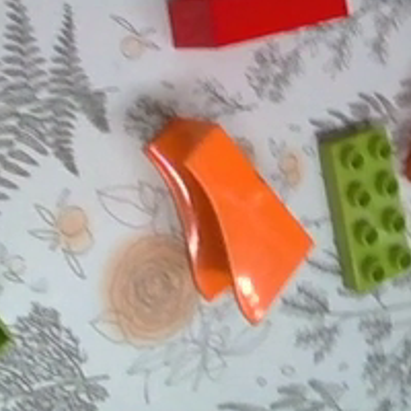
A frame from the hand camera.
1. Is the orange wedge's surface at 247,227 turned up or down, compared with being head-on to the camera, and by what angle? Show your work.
Normal (right, down, forward): x=0.52, y=0.17, z=-0.84
Result: 13° down.
